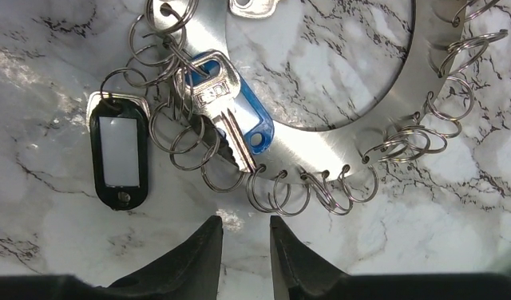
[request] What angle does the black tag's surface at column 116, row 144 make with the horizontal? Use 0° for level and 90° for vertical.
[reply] 2°
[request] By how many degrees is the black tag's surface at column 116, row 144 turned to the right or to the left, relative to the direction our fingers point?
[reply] right by 17°
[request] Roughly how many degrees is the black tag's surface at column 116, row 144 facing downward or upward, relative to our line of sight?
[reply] down by 17°
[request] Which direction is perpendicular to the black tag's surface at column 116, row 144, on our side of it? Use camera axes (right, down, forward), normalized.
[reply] x=0.27, y=0.30, z=-0.91
